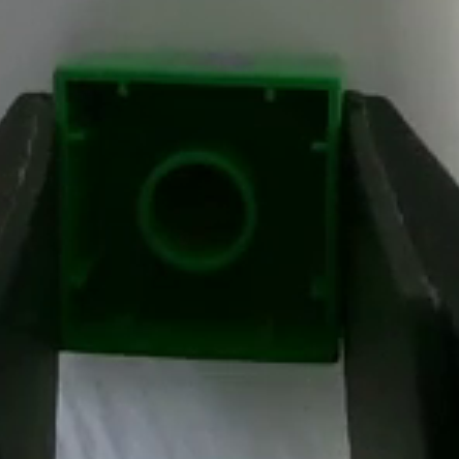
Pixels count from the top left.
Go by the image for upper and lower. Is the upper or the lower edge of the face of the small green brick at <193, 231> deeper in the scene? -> Lower.
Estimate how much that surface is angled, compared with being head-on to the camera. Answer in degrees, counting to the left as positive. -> 2
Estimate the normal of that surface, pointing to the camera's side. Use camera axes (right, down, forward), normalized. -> [-0.01, 0.20, -0.98]
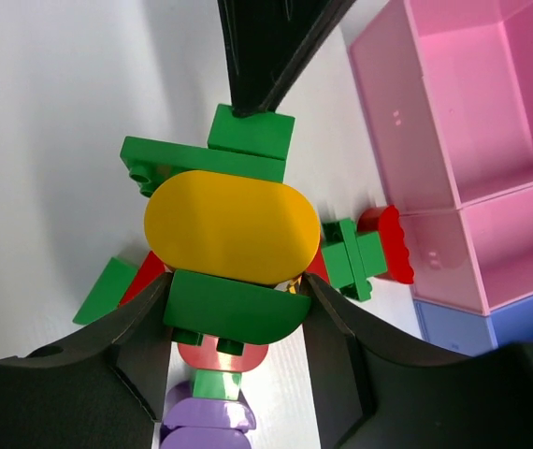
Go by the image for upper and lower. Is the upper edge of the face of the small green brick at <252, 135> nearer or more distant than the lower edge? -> More distant.
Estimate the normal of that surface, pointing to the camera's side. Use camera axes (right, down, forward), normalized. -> [0.05, -0.21, -0.98]
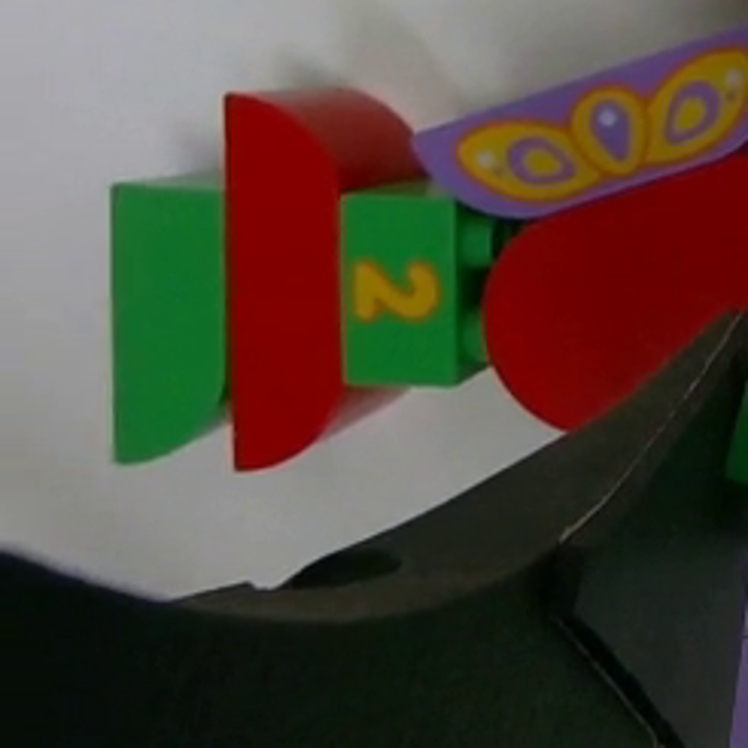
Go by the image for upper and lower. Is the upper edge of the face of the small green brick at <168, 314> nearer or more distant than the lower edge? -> Nearer.
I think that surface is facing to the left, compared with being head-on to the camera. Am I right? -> Yes.
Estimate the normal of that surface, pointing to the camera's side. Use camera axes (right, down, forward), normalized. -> [-0.47, 0.24, -0.85]
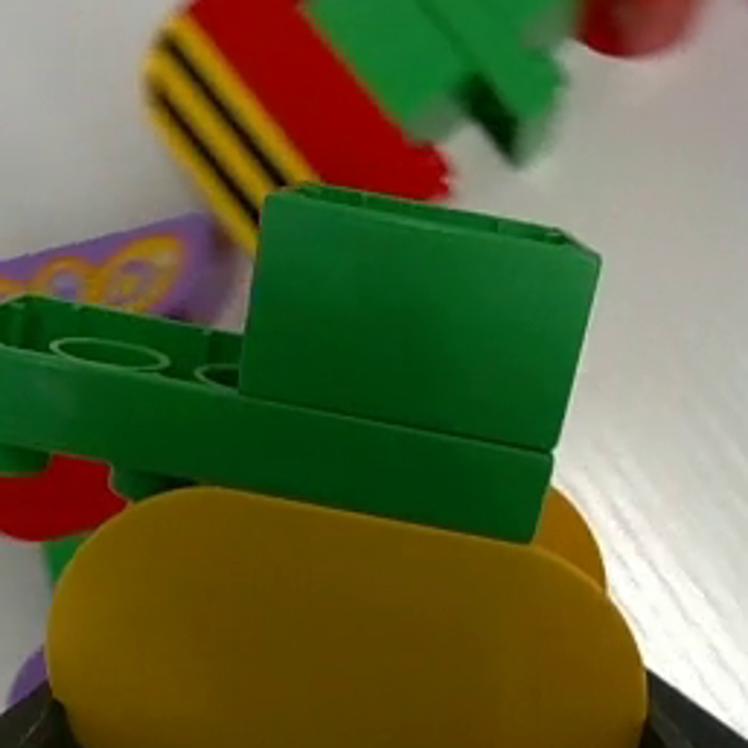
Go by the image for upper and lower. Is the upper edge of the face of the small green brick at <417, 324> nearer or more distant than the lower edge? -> Nearer.
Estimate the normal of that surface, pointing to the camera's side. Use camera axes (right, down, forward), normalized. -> [-0.05, 0.19, -0.98]
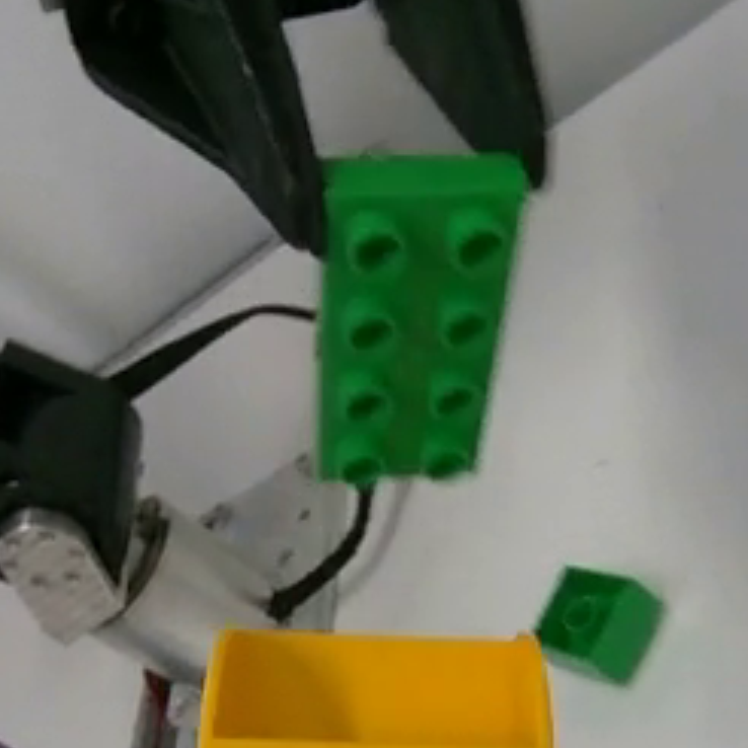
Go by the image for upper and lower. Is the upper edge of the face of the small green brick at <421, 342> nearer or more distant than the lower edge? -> Nearer.
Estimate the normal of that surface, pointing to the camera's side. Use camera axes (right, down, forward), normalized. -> [0.14, 0.53, -0.84]
